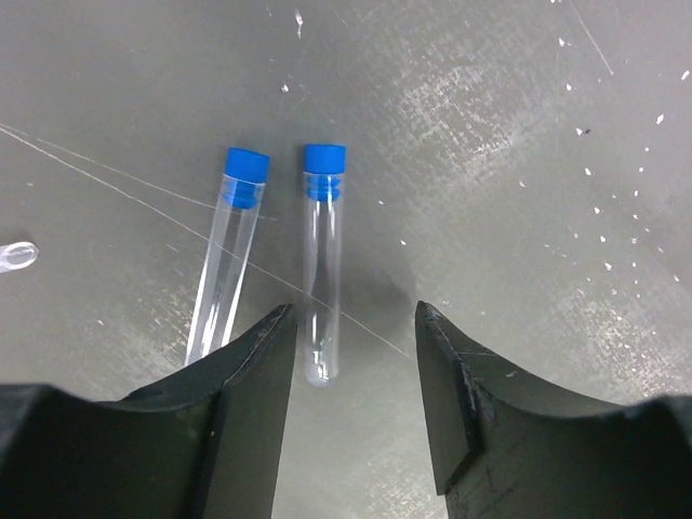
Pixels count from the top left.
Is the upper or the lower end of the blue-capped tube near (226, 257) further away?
The lower end
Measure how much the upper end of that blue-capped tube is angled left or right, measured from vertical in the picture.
Right by 13°
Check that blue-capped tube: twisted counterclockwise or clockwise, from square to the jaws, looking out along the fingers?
Clockwise
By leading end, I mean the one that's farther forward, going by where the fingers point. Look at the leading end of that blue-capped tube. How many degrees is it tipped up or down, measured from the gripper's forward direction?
Up by 55°
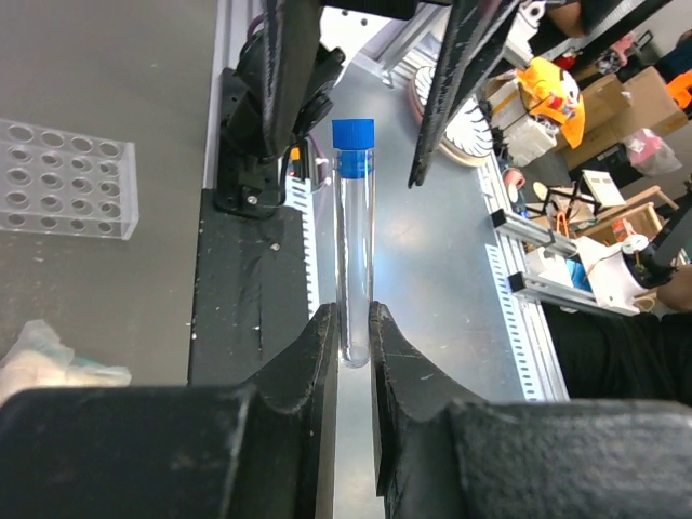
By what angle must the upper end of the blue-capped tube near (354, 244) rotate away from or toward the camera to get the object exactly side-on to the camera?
Turn it away from the camera by 19°
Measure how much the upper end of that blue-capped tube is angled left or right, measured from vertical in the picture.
Left by 1°
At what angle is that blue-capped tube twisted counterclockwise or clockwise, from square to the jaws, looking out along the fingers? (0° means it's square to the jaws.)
Counterclockwise by 1°
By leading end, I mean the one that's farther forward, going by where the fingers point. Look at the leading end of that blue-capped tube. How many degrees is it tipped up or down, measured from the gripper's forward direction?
Up by 60°
